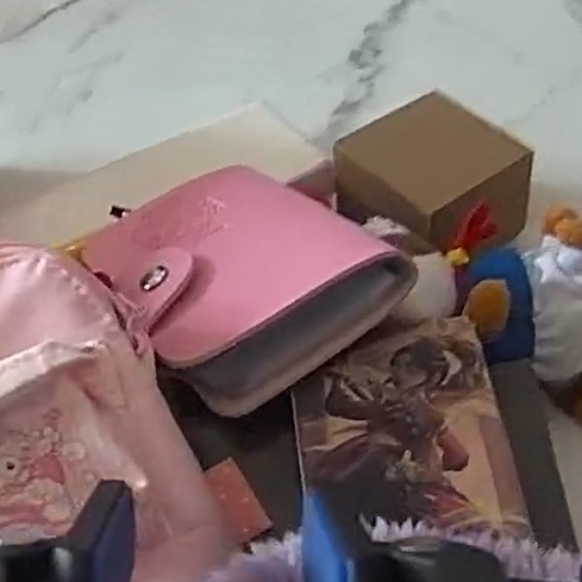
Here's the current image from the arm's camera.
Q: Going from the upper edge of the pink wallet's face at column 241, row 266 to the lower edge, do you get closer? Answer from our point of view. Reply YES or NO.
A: YES
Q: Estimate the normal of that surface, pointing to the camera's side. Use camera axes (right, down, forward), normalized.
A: x=-0.31, y=-0.74, z=-0.60
